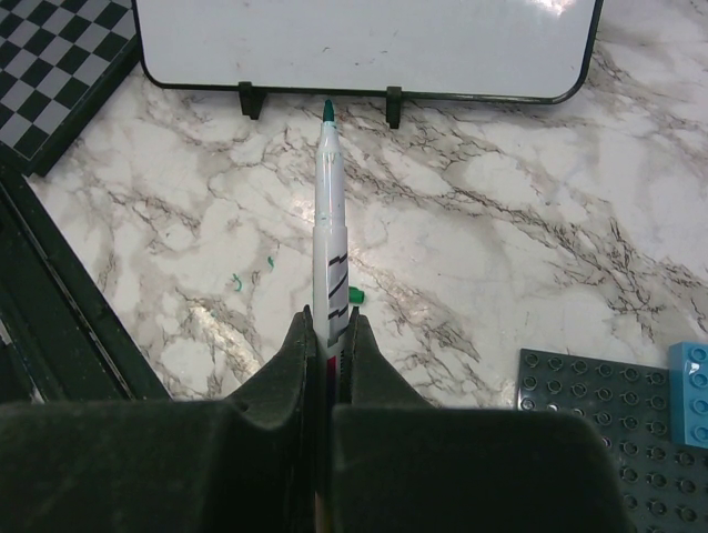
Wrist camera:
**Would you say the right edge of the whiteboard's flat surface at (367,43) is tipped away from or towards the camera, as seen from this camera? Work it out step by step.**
Normal (right, down, forward): [-0.27, 0.39, -0.88]
Result: towards

